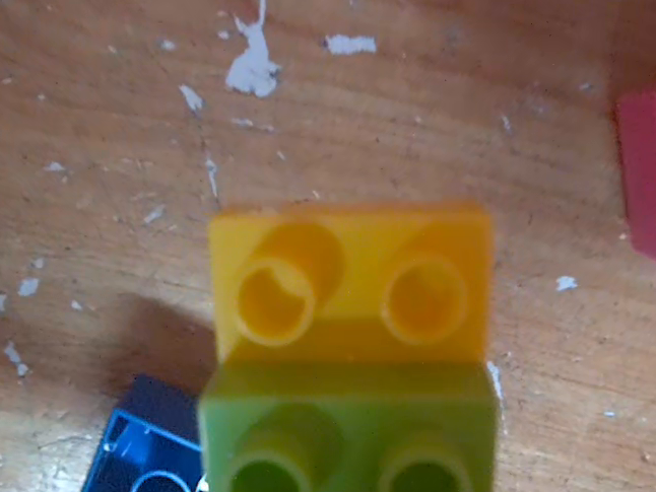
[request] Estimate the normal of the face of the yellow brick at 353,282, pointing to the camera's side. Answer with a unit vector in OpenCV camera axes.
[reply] [-0.11, 0.15, -0.98]
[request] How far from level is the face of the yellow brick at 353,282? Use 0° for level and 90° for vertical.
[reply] 6°
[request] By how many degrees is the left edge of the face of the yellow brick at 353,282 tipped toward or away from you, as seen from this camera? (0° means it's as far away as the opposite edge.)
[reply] 4° away
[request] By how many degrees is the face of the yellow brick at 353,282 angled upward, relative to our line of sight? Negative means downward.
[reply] -12
